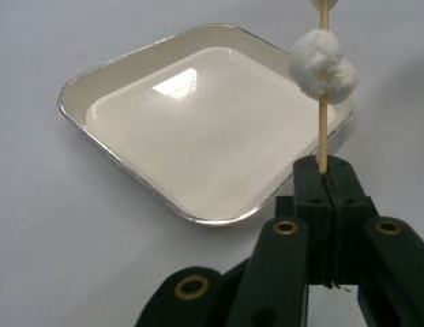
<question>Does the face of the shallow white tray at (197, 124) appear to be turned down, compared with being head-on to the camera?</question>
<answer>No.</answer>
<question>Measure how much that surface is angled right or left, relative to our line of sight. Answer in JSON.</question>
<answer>{"direction": "left", "degrees": 6}</answer>
